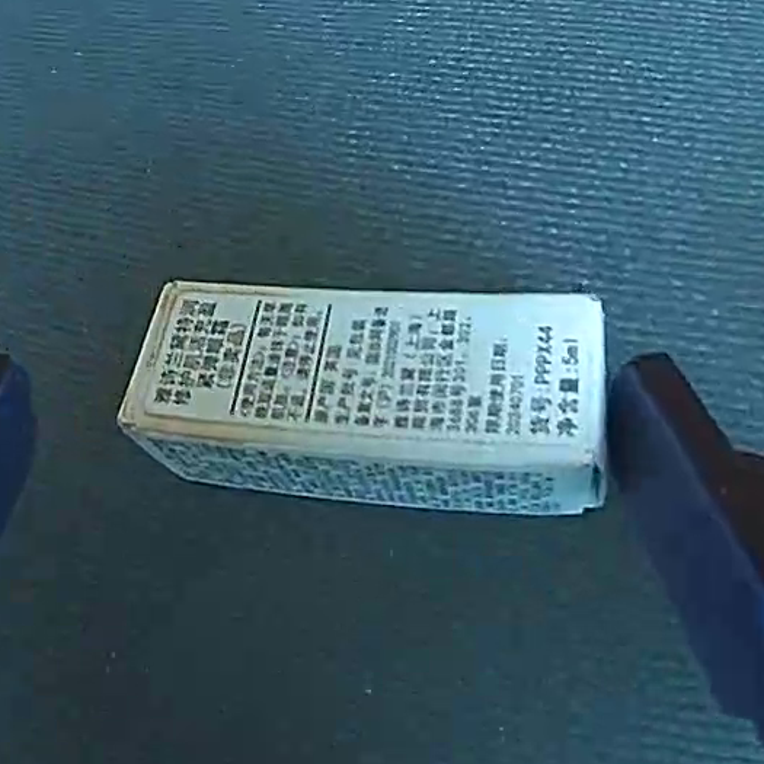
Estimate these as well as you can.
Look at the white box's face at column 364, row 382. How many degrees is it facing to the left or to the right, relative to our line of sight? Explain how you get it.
Normal (right, down, forward): (-0.17, -0.39, -0.91)
Result: 11 deg left.
